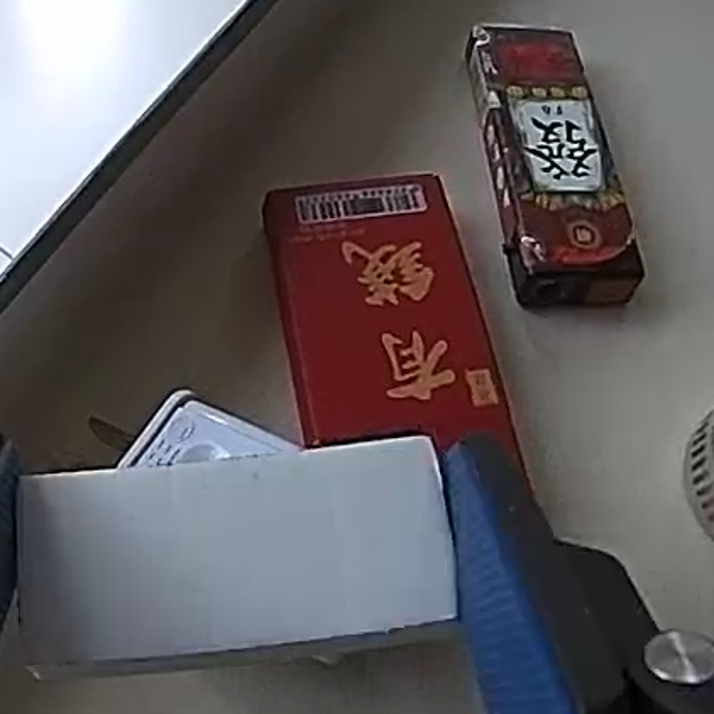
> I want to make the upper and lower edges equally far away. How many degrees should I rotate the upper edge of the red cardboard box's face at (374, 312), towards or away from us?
turn it towards us by 31°
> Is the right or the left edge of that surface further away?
right
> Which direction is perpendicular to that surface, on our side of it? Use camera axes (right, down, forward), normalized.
[0.12, -0.48, -0.87]
